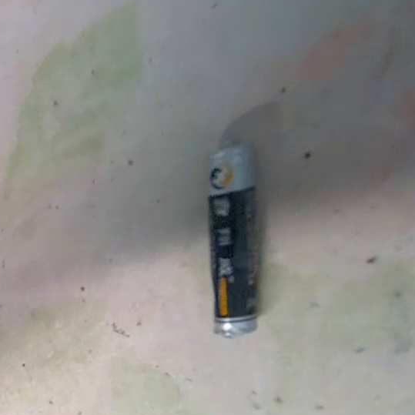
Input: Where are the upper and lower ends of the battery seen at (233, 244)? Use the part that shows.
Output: (232, 145) and (233, 337)
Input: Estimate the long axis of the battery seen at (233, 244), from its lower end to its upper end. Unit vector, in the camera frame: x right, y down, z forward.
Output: x=-0.09, y=-1.00, z=-0.02
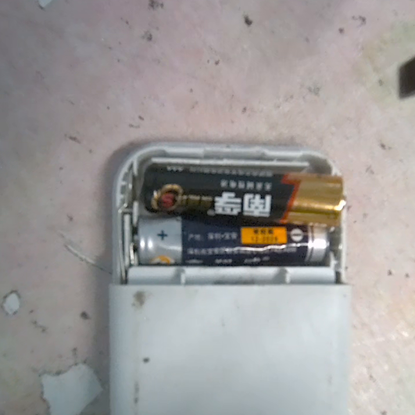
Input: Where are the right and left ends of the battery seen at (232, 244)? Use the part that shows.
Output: (329, 247) and (136, 240)
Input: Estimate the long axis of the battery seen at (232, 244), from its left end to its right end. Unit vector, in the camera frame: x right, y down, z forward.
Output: x=1.00, y=0.04, z=0.03
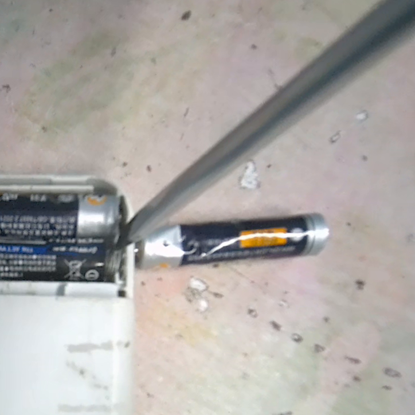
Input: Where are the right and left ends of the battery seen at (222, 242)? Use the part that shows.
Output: (329, 231) and (136, 252)
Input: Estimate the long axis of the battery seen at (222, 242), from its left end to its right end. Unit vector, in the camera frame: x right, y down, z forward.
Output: x=0.89, y=-0.04, z=0.45
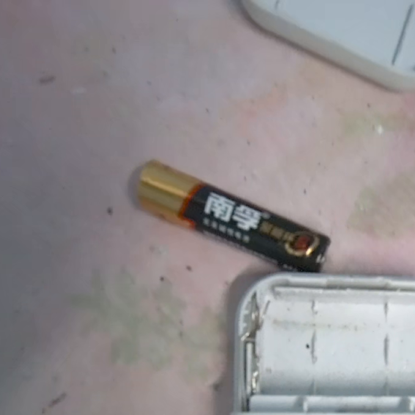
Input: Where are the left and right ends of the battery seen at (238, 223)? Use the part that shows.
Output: (138, 179) and (324, 260)
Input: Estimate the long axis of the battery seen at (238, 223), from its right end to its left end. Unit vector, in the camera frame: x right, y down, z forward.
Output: x=-0.89, y=-0.31, z=0.34
